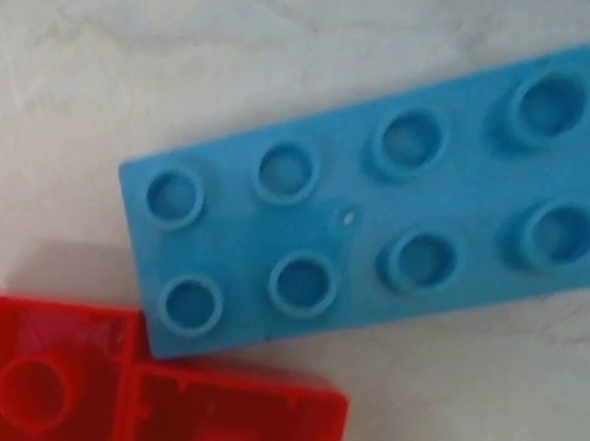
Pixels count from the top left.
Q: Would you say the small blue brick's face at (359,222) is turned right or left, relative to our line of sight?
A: Right.
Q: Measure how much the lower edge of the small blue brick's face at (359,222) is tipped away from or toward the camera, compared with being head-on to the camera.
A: 6° toward.
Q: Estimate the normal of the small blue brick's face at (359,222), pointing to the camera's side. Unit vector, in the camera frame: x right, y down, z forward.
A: (0.08, -0.11, -0.99)
